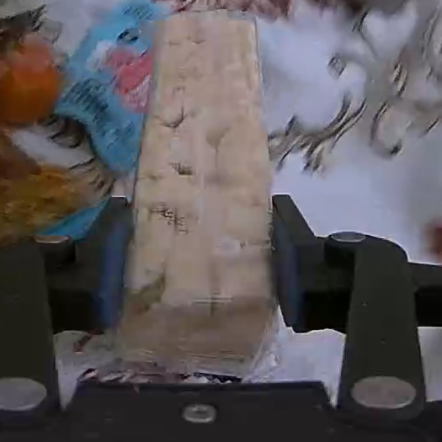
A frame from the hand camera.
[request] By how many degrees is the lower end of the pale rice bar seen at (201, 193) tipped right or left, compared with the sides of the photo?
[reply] 0 degrees.
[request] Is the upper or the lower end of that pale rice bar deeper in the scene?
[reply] Upper.
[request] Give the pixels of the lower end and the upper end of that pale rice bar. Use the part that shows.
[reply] (200, 374) and (202, 10)
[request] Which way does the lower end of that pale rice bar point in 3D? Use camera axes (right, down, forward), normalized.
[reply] (0.02, 0.77, -0.64)
